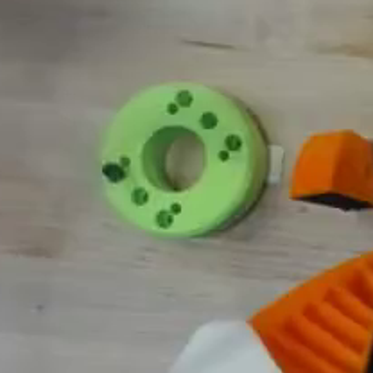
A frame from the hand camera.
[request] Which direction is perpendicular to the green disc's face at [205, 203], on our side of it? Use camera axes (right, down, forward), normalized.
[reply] (-0.50, -0.11, -0.86)
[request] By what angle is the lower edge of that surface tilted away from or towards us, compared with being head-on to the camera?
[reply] Towards us by 6°.
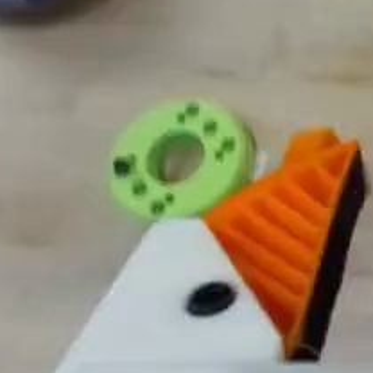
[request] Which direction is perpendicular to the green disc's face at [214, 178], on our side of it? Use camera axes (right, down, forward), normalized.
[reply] (-0.41, -0.30, -0.86)
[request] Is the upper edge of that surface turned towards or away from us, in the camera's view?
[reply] Away from us.
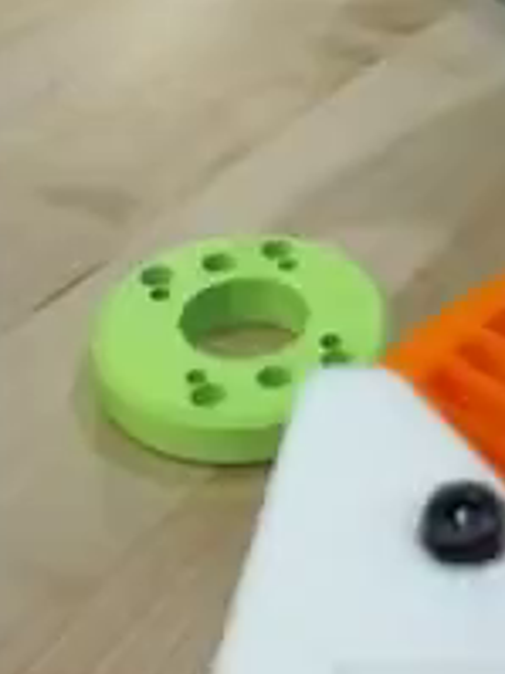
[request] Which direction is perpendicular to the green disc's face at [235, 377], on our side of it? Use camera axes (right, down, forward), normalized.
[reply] (-0.07, -0.74, -0.67)
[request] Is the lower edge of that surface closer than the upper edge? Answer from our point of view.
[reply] Yes.
